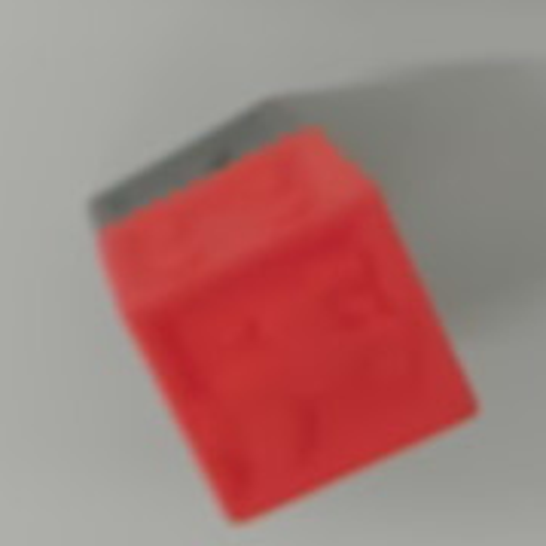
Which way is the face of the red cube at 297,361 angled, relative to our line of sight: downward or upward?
down
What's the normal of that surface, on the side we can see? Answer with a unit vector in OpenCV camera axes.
[0.16, 0.24, -0.96]
